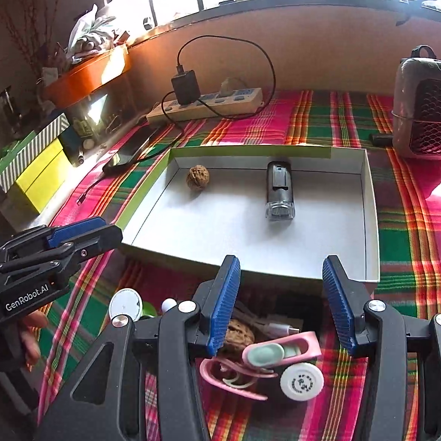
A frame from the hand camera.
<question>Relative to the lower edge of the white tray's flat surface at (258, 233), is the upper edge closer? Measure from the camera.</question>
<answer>No.</answer>
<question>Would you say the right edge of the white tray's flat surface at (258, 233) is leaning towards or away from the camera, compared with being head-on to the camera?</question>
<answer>Towards.</answer>
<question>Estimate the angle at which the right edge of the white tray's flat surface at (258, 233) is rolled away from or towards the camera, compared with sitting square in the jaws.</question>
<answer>Towards by 6°.</answer>
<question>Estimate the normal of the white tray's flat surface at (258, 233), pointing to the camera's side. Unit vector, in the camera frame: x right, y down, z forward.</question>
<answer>[-0.29, -0.61, -0.74]</answer>
